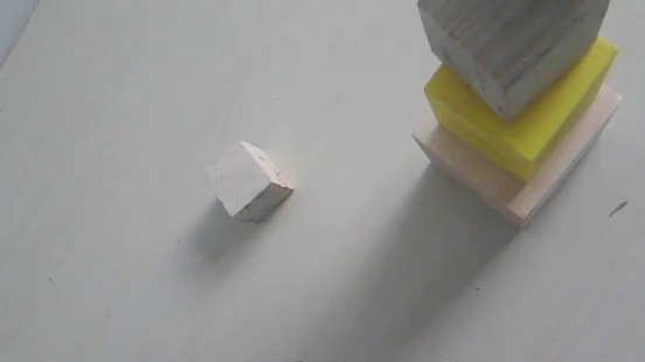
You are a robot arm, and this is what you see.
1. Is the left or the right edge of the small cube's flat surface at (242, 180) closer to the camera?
Right.
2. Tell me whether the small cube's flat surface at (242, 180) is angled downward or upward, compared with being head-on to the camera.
Up.
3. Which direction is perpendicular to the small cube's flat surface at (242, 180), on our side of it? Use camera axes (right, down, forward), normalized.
x=-0.35, y=-0.17, z=-0.92
